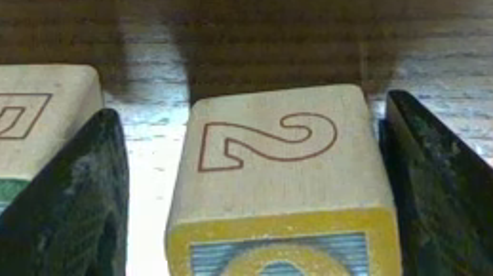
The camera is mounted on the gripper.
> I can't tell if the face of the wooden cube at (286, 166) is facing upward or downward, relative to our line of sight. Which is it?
up
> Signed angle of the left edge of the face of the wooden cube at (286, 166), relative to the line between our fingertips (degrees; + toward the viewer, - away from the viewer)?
-5
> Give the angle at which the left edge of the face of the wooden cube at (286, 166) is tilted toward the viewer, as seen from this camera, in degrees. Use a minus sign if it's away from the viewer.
-4
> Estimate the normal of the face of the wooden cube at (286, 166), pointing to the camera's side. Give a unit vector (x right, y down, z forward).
[-0.07, -0.83, -0.55]
